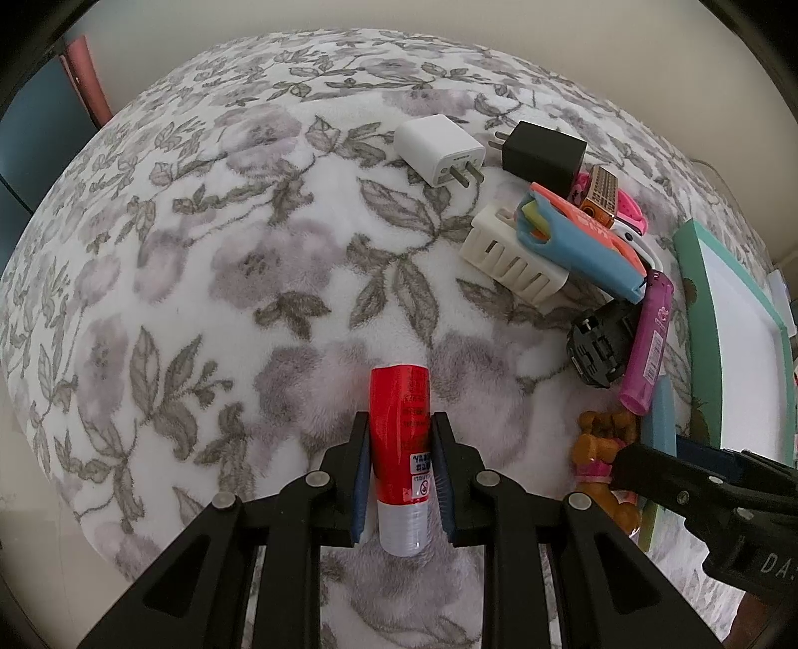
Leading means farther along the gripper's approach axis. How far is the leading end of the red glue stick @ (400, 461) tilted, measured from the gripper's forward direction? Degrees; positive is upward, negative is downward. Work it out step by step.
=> Ends: upper (398, 364); lower (403, 557)
Axis, lower to upper (right, down, forward): x=-0.03, y=-0.99, z=0.15
Fingers: x=-0.02, y=-0.21, z=0.98
Result: 70
